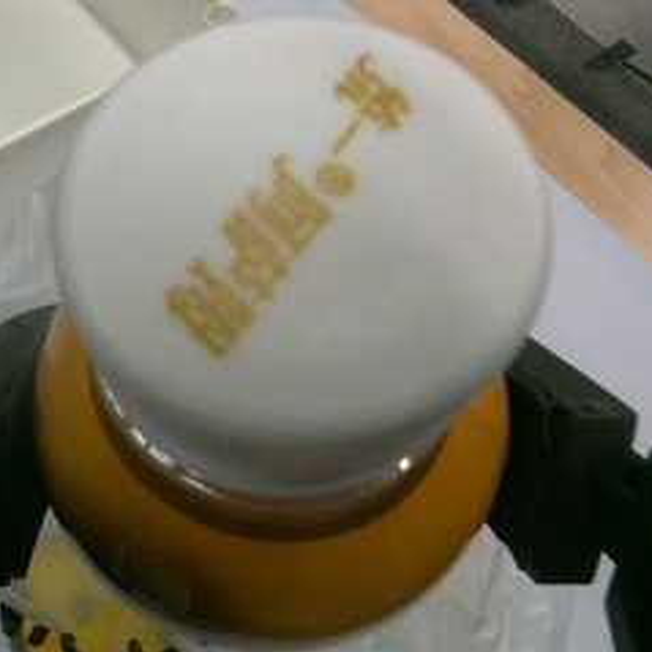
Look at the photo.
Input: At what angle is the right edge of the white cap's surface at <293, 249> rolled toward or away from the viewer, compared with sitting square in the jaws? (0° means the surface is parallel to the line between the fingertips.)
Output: 1° toward
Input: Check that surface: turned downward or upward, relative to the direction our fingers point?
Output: Up
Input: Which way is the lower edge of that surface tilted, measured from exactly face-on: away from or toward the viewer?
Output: Toward
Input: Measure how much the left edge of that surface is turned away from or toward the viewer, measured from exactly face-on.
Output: 7° toward
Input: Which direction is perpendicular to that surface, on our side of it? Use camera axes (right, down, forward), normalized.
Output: x=0.17, y=-0.25, z=-0.95
